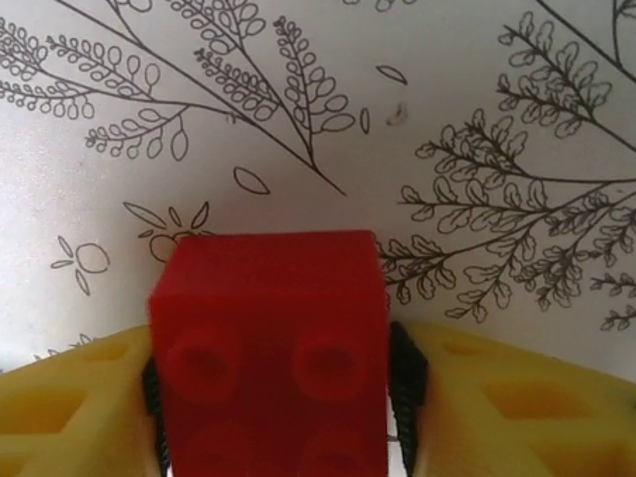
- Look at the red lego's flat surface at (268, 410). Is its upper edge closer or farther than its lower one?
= Closer.
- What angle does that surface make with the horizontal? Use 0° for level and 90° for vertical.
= 2 deg.
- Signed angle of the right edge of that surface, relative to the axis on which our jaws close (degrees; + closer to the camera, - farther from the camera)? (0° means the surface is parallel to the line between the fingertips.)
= 4
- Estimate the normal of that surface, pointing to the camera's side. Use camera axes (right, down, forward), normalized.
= [0.01, 0.39, -0.92]
